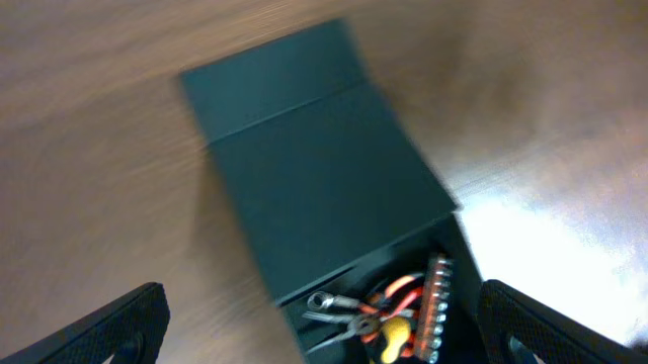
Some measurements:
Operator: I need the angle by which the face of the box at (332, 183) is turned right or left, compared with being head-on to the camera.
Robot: Right by 1 degree.
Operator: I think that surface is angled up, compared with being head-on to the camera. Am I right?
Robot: Yes.
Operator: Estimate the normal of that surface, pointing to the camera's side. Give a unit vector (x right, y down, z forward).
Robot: [0.00, -0.43, -0.90]
